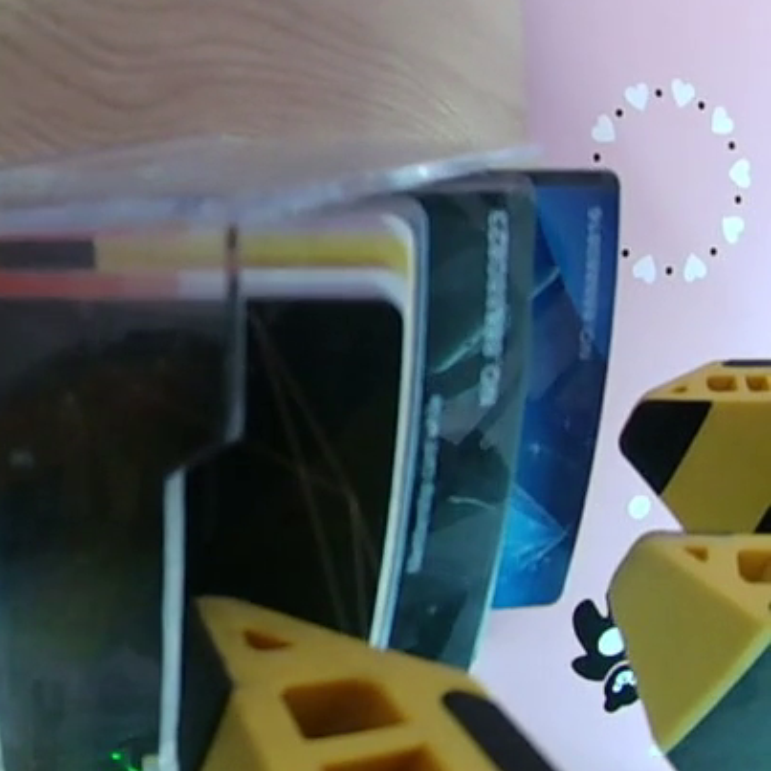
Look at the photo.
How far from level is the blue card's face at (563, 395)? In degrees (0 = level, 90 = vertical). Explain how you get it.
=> Normal (right, down, forward): [0.10, 0.36, -0.93]
Up: [0.95, 0.15, -0.28]
Result: 65 degrees
